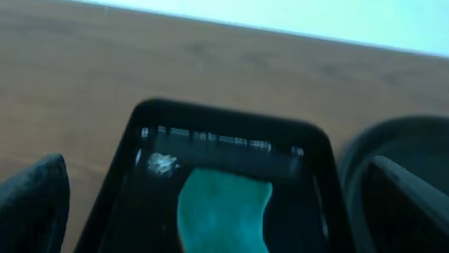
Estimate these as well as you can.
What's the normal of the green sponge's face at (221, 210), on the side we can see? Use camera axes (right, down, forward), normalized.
x=0.09, y=-0.68, z=-0.73
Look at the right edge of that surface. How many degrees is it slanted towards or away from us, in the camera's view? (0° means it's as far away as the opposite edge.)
away by 6 degrees
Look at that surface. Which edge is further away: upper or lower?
upper
